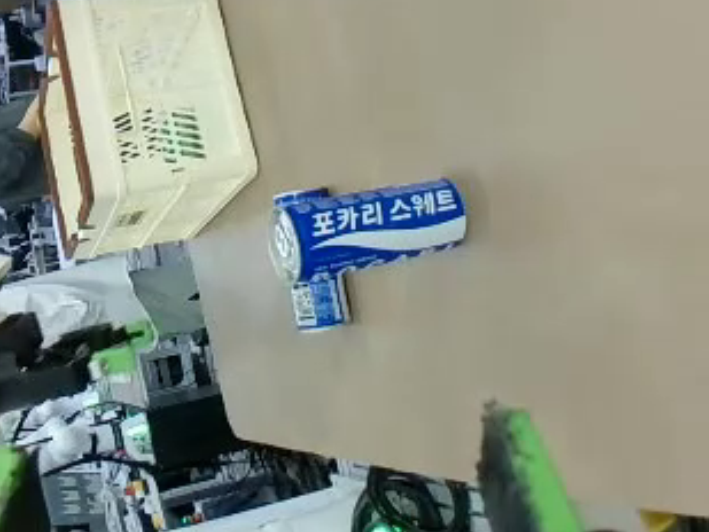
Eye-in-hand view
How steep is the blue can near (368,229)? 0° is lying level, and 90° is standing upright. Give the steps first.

Ends: right (465,210); left (271,247)
Axis, left to right (right, down, forward): x=0.94, y=-0.19, z=0.28
Up: x=-0.89, y=0.18, z=-0.42
Result: 81°

